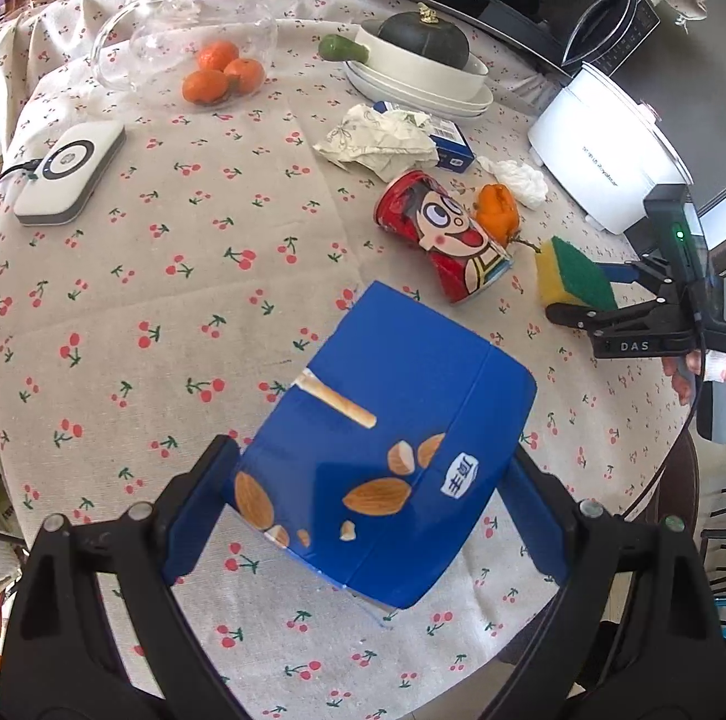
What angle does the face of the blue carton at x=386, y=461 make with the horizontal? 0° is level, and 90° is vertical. 15 deg
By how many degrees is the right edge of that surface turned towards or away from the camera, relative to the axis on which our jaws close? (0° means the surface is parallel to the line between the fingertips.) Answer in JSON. {"direction": "away", "degrees": 5}
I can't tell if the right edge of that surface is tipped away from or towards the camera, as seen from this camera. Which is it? away
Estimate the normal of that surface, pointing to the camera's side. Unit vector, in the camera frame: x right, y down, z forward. x=0.09, y=-0.36, z=-0.93
